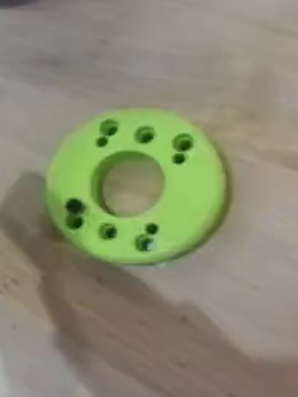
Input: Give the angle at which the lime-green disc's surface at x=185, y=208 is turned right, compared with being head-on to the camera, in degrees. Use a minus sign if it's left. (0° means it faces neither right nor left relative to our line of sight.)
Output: -6
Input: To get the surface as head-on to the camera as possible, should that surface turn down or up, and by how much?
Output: turn it down by 10°
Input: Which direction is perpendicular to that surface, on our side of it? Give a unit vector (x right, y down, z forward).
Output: [-0.16, -0.18, -0.97]
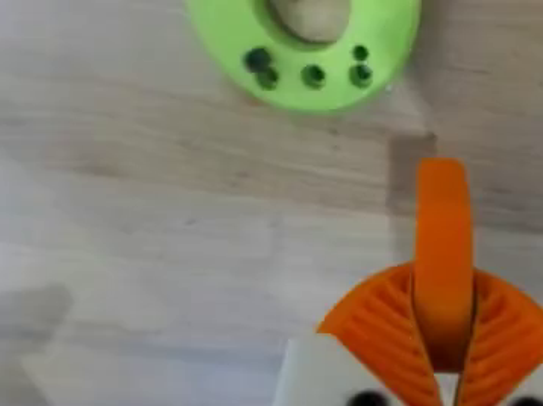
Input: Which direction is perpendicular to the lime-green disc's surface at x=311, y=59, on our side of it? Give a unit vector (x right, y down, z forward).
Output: [-0.25, 0.46, -0.85]
